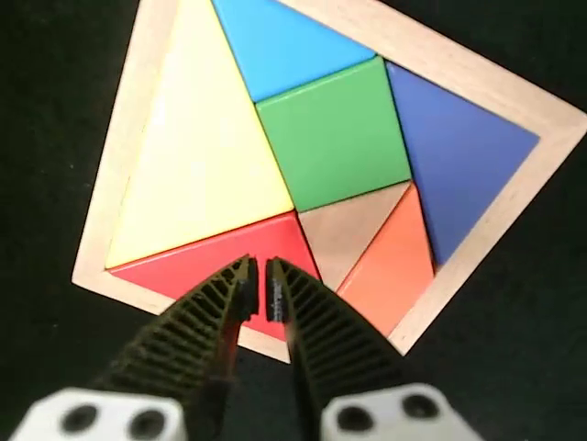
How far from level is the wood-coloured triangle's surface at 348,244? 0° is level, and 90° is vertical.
3°.
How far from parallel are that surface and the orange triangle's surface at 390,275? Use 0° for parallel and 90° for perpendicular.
2°.
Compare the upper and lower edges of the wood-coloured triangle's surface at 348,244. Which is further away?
The lower edge.
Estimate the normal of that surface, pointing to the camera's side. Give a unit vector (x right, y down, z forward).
x=-0.02, y=0.43, z=-0.90
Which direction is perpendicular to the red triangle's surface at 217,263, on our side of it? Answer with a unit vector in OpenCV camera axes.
x=-0.01, y=0.46, z=-0.89
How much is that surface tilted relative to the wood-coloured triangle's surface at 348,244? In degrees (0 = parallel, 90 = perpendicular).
2°.
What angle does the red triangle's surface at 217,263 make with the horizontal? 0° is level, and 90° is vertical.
1°.
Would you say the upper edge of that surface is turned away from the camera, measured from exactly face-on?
No.
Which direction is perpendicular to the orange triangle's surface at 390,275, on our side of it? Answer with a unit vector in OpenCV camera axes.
x=0.00, y=0.46, z=-0.89
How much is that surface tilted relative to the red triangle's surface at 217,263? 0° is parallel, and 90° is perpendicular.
1°.
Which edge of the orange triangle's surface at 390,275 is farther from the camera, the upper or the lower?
The lower edge.
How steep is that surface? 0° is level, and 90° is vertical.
2°.
